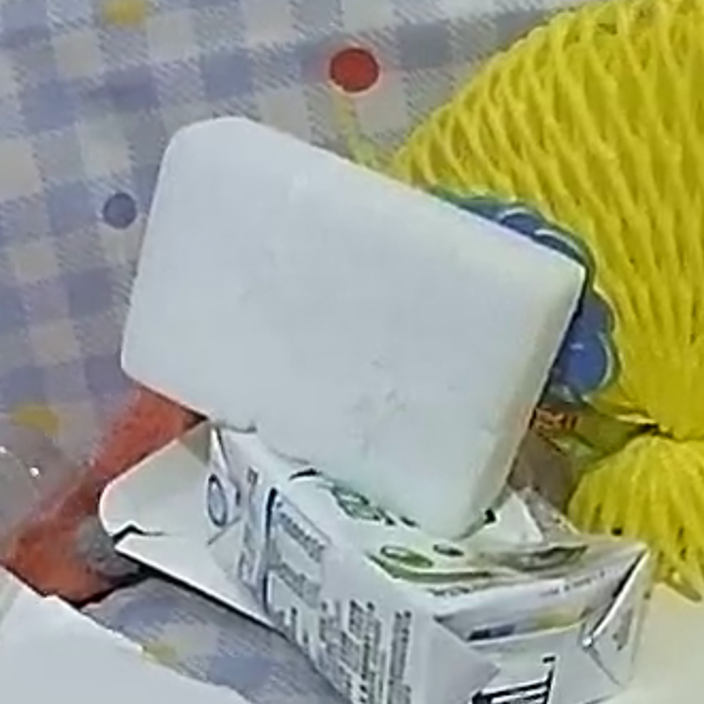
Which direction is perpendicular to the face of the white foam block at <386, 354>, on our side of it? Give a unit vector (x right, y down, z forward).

(-0.39, 0.17, -0.90)

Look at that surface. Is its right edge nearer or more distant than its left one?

Nearer

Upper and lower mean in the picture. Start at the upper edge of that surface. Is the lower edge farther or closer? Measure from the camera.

Farther

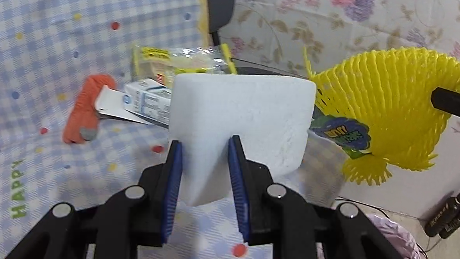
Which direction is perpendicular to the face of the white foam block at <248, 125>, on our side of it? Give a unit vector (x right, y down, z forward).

(0.58, 0.28, -0.76)

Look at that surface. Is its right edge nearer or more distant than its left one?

More distant

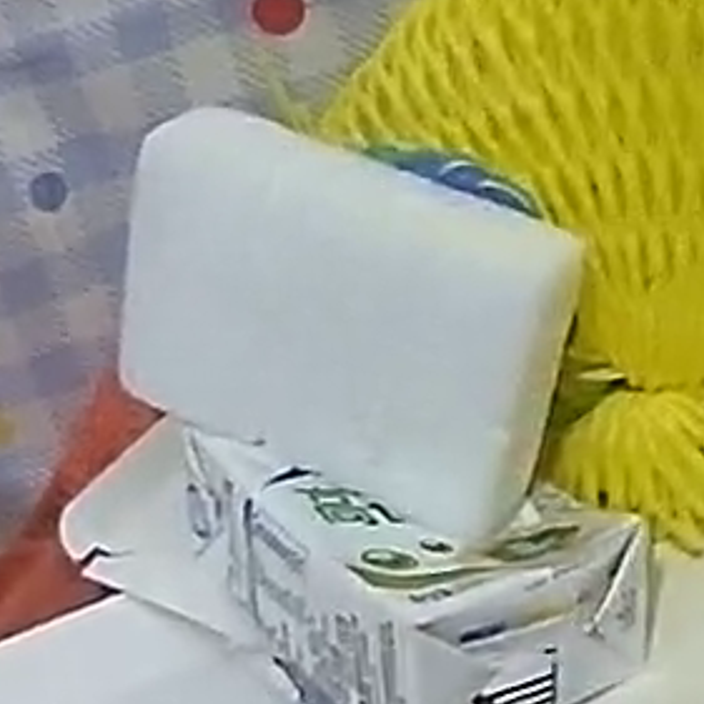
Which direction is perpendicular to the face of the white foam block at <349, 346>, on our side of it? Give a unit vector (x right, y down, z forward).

(-0.42, 0.34, -0.84)

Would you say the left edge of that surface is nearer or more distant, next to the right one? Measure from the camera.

More distant

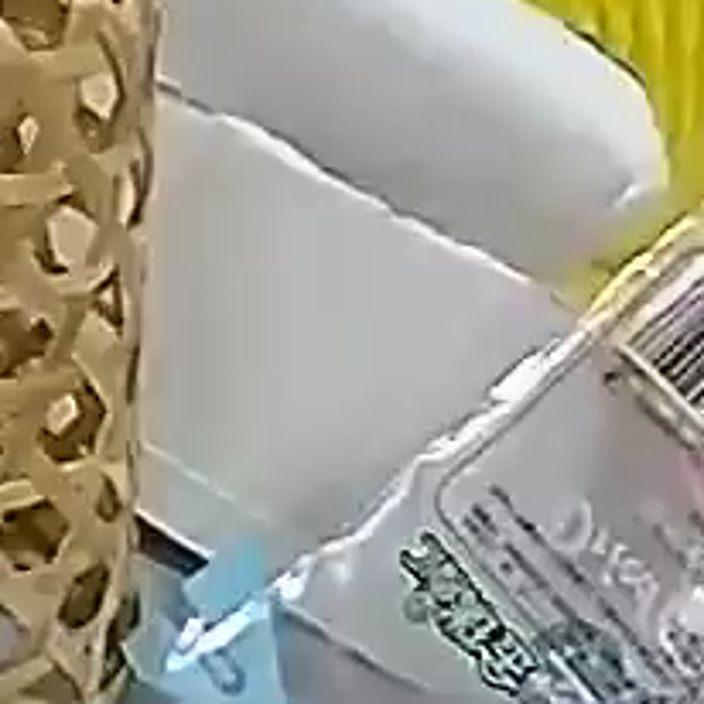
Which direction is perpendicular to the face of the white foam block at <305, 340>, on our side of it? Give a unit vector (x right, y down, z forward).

(-0.26, 0.41, -0.88)

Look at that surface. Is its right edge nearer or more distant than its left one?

Nearer

